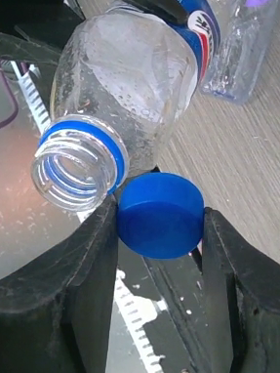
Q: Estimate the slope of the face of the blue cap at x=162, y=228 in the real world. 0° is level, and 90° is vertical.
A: 37 degrees
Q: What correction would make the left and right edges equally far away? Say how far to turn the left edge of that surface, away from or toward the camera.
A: turn it toward the camera by 4 degrees
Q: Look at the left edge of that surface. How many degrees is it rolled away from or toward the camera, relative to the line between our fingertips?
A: away by 3 degrees
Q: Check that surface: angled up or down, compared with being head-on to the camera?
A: down
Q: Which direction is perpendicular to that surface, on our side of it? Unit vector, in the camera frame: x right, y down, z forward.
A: (-0.10, 0.56, -0.82)
